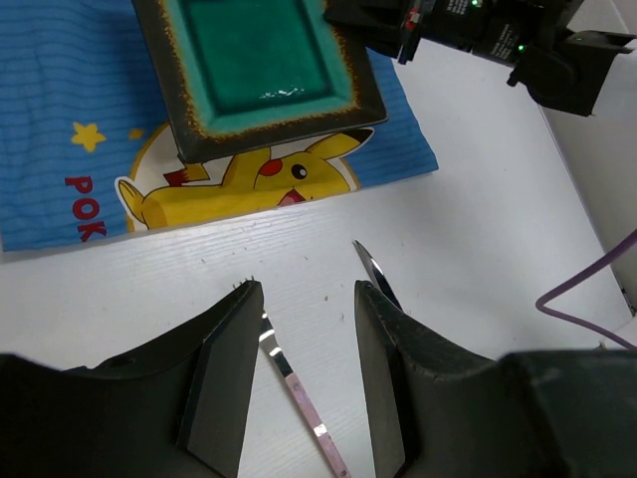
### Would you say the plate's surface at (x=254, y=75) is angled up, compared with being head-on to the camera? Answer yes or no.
Yes.

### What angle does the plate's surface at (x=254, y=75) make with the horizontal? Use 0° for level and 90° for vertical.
11°.

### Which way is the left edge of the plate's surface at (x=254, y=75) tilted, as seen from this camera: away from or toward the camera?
Toward.

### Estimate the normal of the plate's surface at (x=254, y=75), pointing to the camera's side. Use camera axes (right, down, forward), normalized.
(0.31, -0.18, -0.93)

